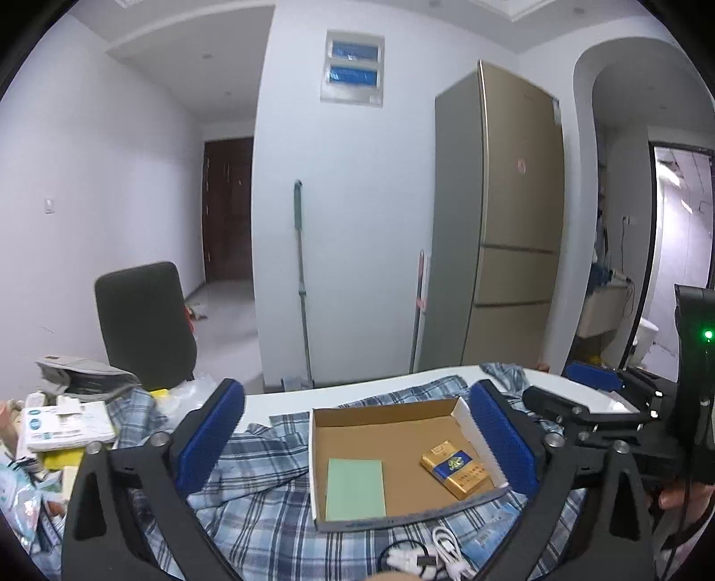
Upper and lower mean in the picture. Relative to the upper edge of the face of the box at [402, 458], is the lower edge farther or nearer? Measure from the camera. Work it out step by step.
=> Normal (right, down, forward): (0.05, -0.95, -0.31)
Result: Nearer.
